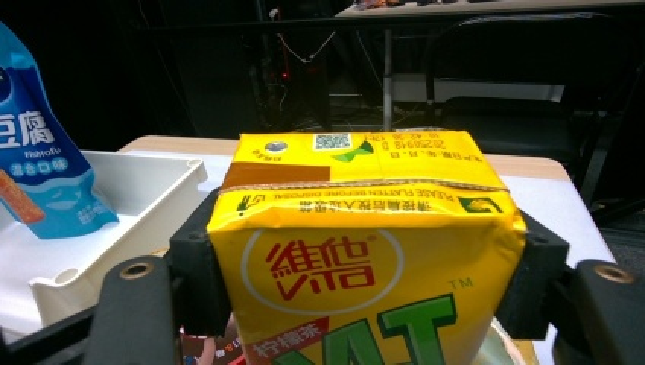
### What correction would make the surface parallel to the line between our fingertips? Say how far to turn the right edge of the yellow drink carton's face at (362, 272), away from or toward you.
Turn it 1° away from me

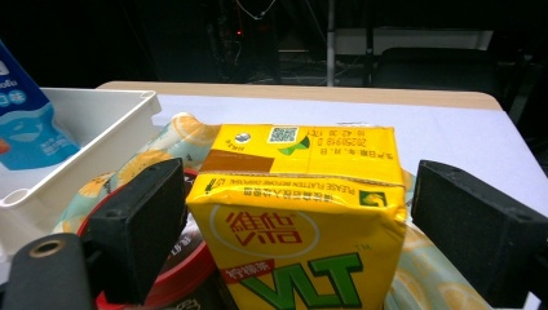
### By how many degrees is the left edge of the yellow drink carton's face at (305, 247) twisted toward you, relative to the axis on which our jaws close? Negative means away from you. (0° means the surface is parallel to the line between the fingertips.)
-11

